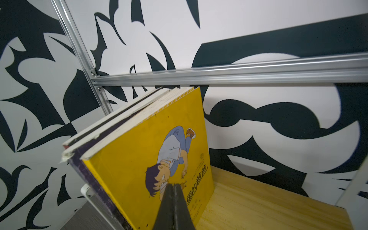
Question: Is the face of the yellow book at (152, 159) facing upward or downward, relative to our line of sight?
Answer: down

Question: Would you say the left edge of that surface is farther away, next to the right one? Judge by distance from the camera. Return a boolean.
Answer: false

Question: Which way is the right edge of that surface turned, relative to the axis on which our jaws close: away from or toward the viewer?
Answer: away

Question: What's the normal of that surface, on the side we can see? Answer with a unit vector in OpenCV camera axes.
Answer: [0.75, 0.12, -0.65]

